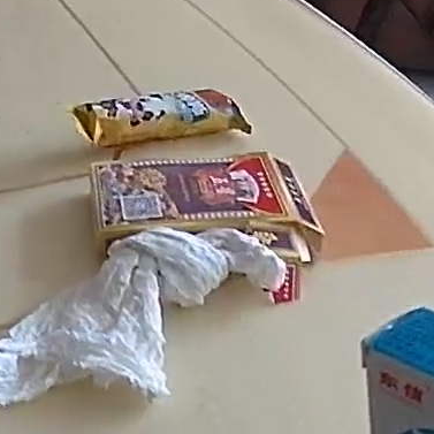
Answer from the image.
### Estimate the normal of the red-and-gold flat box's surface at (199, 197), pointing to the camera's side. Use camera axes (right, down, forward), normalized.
[0.07, -0.79, -0.60]

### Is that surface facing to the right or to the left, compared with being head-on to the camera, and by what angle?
5° right

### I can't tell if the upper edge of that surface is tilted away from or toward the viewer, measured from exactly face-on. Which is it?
Away

